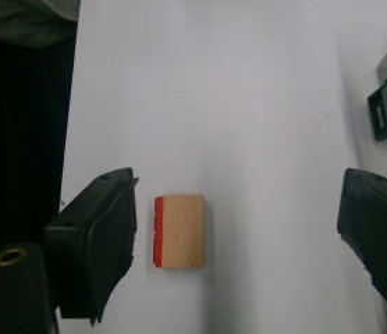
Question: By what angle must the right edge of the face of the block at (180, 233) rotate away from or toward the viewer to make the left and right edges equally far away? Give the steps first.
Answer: Normal (right, down, forward): x=-0.05, y=-0.26, z=-0.96
Result: turn it away from the viewer by 5 deg

